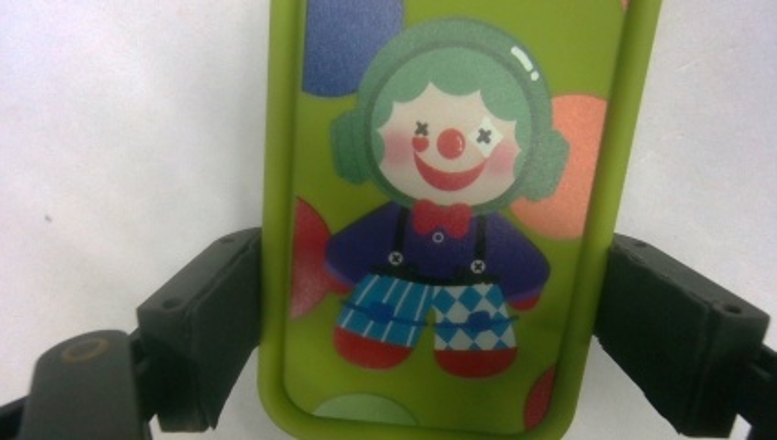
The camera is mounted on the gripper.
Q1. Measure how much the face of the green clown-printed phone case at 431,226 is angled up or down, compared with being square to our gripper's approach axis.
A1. 7° up.

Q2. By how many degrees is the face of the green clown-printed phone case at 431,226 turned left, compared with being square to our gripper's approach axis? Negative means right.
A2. 2

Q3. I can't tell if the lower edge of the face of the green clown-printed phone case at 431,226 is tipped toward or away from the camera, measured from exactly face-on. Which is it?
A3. Away.

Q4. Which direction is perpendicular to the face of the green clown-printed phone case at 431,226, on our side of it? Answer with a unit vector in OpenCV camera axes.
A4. [-0.03, 0.18, -0.98]

